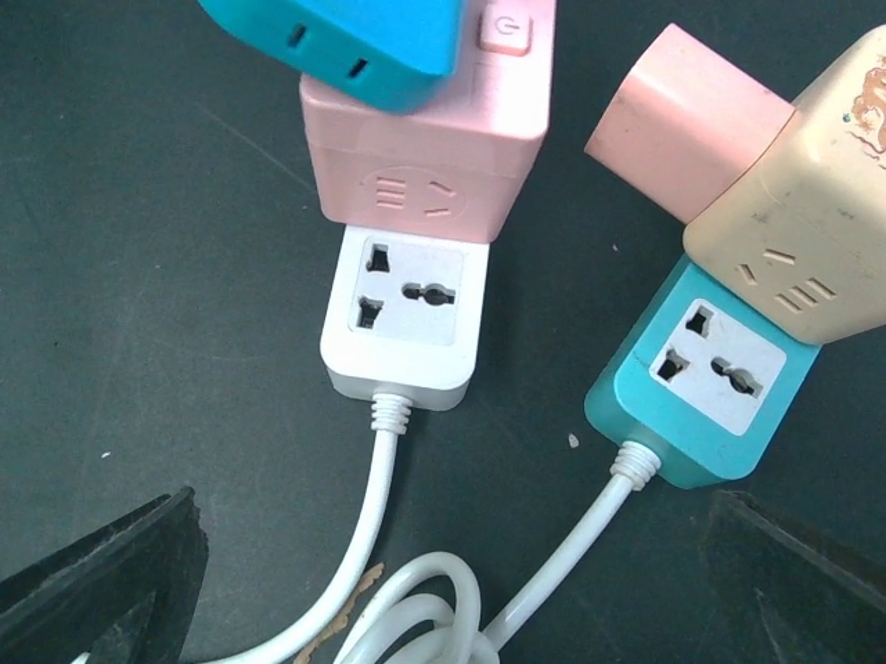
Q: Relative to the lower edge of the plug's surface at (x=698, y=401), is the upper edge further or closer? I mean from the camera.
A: further
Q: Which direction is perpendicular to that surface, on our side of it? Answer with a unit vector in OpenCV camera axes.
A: [0.01, -0.32, -0.95]
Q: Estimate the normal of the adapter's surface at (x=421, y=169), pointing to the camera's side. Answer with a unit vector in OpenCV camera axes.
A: [-0.14, 0.93, -0.33]
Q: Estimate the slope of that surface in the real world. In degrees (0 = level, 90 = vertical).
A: 90°
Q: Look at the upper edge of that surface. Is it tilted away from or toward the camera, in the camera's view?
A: toward the camera
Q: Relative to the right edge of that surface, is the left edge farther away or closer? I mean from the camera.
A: farther away
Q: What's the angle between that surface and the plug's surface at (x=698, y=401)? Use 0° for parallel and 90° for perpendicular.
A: 89°
